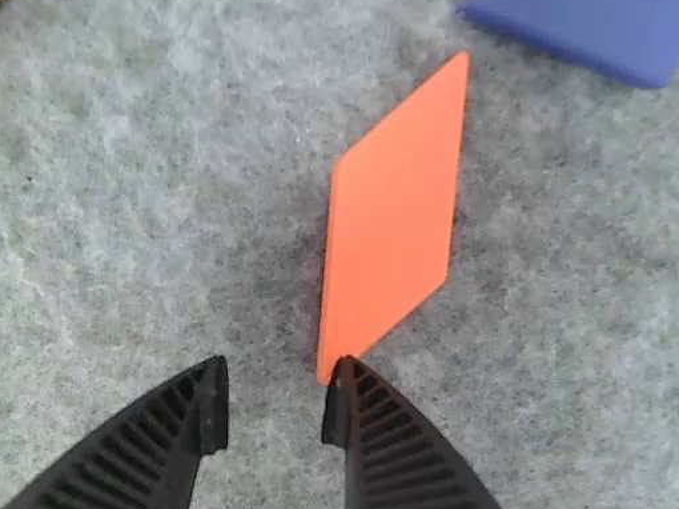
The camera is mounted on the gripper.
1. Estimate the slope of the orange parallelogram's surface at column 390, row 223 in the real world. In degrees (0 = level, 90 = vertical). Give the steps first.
Normal (right, down, forward): [0.17, 0.11, -0.98]
Up: [0.15, 0.08, -0.98]
Result: 2 degrees.
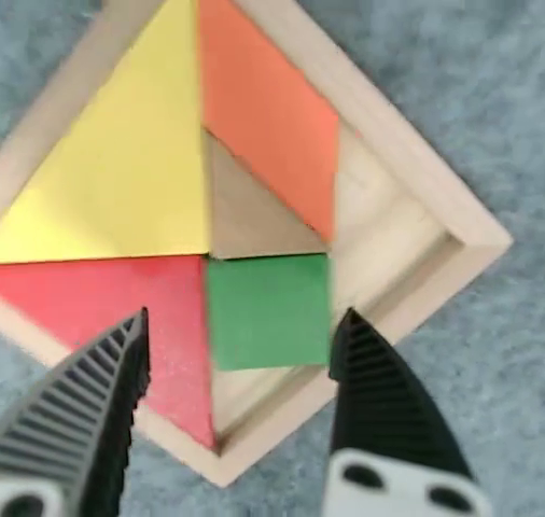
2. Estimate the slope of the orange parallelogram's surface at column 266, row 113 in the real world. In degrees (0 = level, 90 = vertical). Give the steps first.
Normal (right, down, forward): [0.12, 0.38, -0.92]
Up: [0.11, 0.39, -0.91]
Result: 1 degree.
